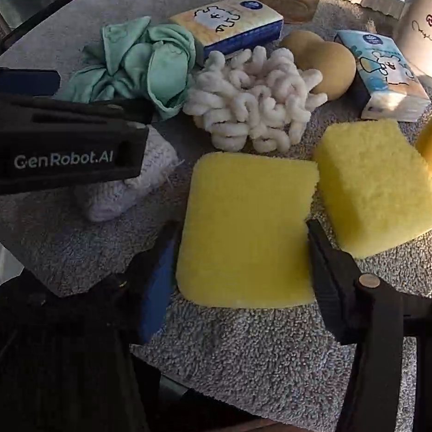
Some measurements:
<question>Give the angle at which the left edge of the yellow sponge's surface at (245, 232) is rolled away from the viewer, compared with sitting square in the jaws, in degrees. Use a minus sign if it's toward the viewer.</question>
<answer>-1</answer>
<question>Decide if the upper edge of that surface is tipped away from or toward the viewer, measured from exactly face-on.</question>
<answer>Away from the viewer</answer>
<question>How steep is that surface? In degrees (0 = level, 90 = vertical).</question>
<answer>4°</answer>
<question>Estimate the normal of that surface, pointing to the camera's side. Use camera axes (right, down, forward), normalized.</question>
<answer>[-0.06, -0.32, -0.95]</answer>
